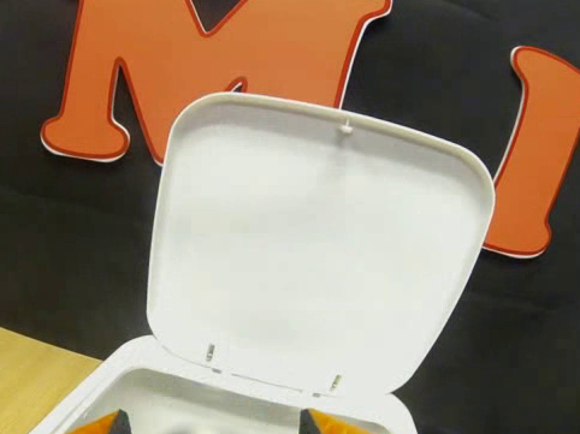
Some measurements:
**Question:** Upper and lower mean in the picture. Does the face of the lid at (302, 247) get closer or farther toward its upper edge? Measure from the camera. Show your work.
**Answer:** Normal (right, down, forward): (-0.04, 0.27, -0.96)
Result: closer

